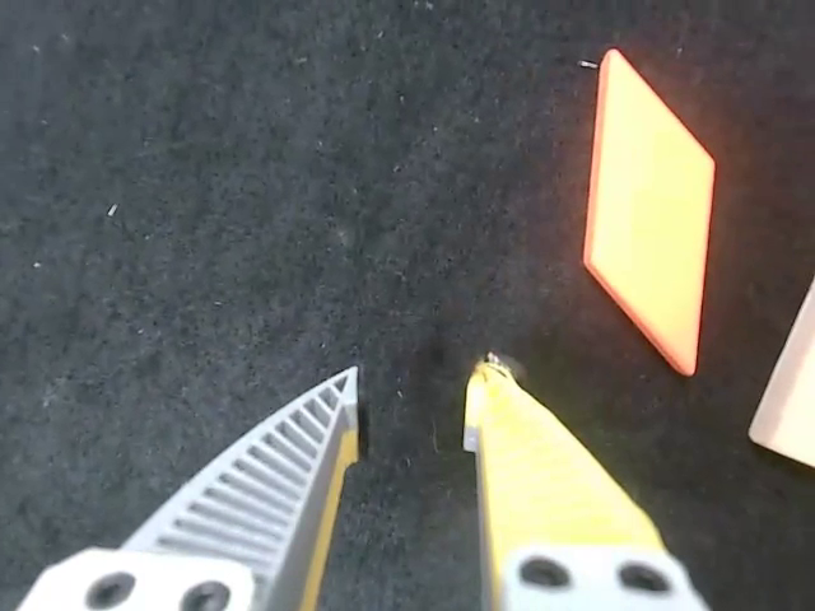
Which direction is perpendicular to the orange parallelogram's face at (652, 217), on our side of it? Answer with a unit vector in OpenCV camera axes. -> [0.04, 0.02, -1.00]
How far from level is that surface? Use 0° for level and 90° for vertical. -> 6 degrees
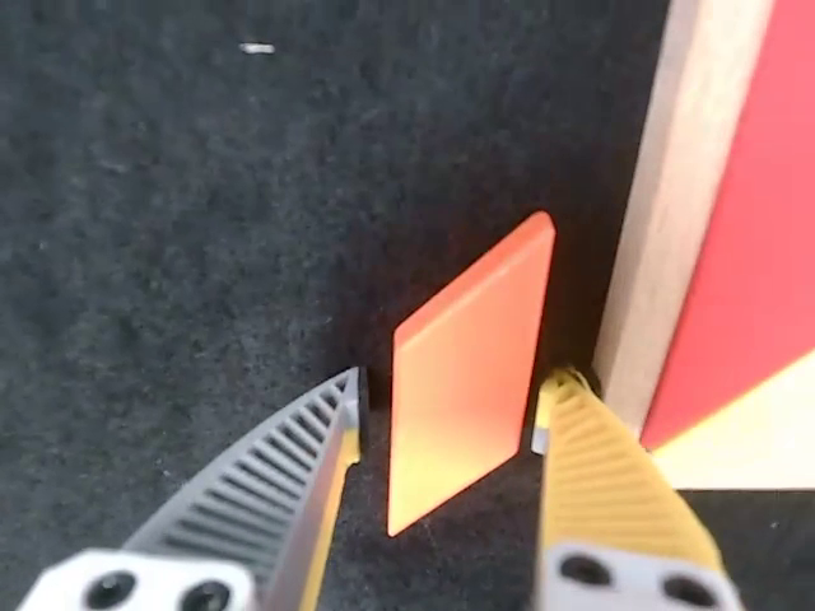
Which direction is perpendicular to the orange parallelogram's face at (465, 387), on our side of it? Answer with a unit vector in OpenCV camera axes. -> [0.08, 0.49, -0.87]
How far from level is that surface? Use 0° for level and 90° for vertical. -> 3 degrees
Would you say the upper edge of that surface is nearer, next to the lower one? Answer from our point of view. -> yes
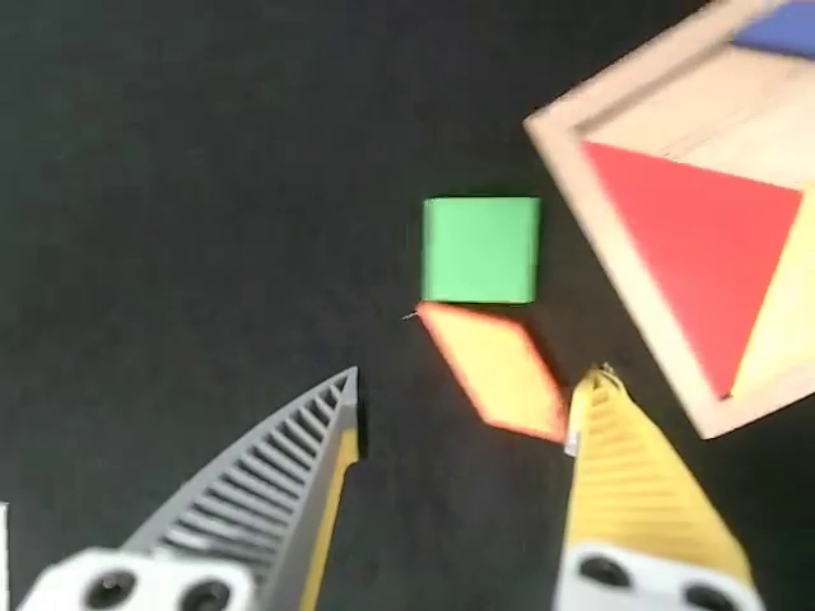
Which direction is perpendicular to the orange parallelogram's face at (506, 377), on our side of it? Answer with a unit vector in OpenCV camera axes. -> [-0.15, 0.07, -0.99]
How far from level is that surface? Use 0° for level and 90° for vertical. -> 5 degrees
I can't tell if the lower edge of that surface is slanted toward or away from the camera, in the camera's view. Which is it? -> away from the camera
